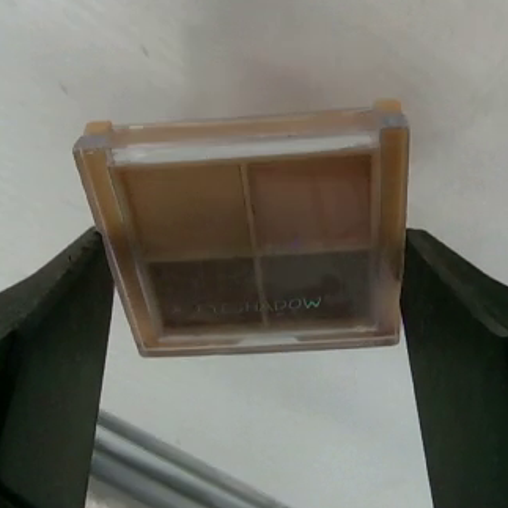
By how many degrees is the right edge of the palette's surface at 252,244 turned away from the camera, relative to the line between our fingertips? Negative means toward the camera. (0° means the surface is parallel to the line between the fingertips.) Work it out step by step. Normal (right, down, forward): (-0.01, 0.64, -0.77)
Line between the fingertips: (1.00, -0.01, -0.01)
Result: 0
